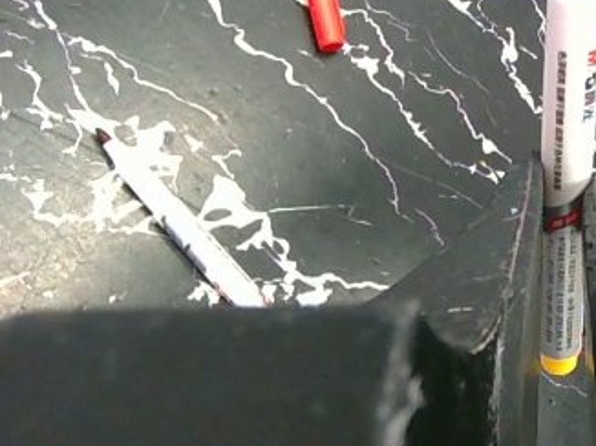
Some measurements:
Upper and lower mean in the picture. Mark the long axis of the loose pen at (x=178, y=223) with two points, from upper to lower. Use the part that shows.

(x=97, y=129) and (x=255, y=312)

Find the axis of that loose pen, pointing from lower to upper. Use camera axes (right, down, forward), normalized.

[-0.64, -0.77, 0.07]

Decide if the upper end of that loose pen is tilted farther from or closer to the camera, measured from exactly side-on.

Farther

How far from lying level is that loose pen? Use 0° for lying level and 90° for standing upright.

5°

